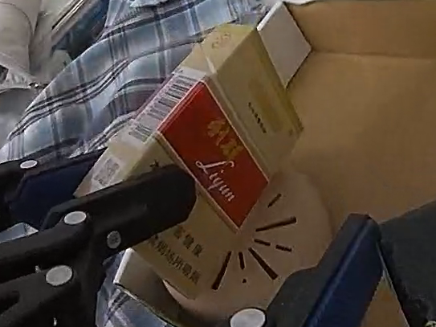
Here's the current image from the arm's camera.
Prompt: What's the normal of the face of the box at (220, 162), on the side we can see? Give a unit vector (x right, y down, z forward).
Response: [0.57, 0.26, -0.78]

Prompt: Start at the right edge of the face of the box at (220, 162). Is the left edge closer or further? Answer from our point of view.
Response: Closer.

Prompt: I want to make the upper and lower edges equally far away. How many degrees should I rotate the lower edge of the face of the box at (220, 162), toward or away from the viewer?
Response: Turn it 18 degrees toward the viewer.

